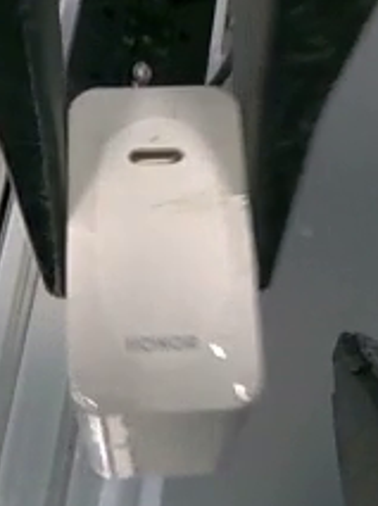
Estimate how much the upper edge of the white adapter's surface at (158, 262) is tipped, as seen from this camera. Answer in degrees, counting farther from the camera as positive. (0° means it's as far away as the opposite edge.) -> 23
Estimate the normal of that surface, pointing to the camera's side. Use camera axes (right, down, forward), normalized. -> x=0.02, y=-0.40, z=-0.92
